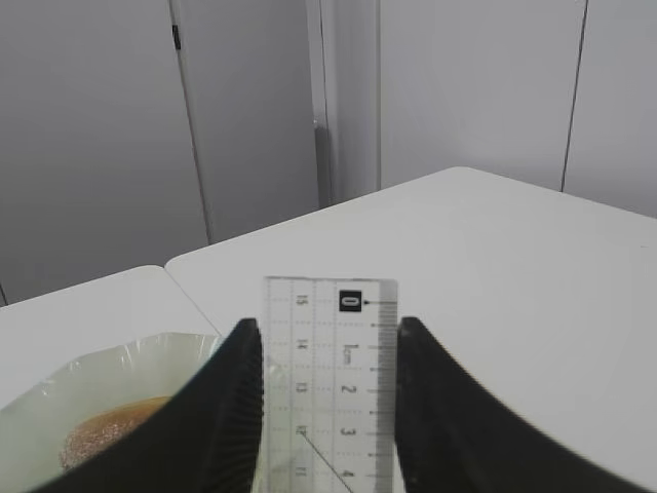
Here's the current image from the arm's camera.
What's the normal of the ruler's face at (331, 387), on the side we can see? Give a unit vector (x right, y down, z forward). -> x=-0.16, y=0.09, z=-0.98
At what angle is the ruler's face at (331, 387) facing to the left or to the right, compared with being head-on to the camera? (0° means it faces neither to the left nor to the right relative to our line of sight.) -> 10 degrees left
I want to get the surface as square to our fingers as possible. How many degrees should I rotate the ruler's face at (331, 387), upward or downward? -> turn it 22 degrees down
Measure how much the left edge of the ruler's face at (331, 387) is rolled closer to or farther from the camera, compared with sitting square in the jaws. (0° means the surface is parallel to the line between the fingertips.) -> 11 degrees farther
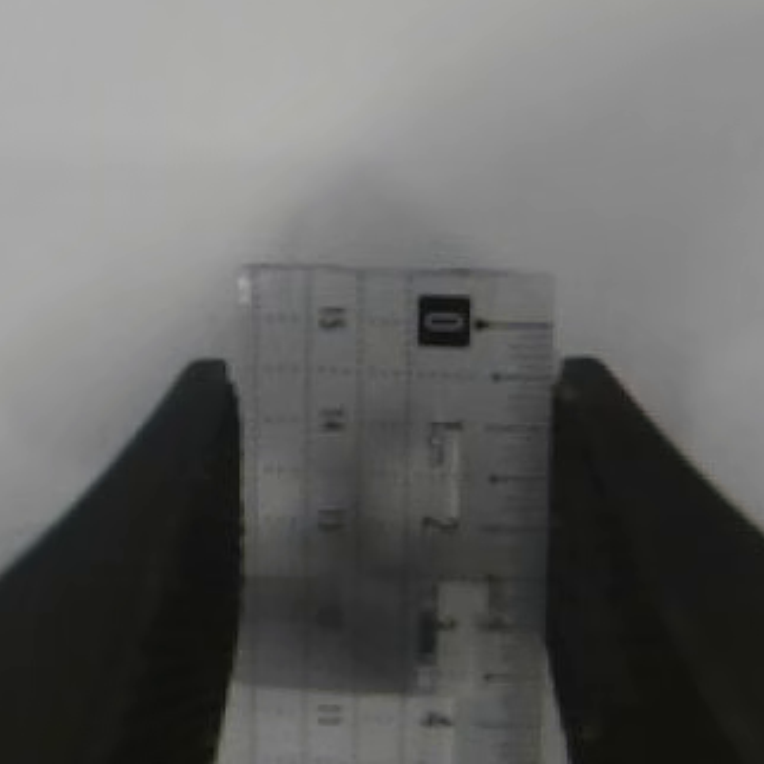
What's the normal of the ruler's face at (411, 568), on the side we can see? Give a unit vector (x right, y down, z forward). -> x=-0.09, y=0.31, z=-0.95
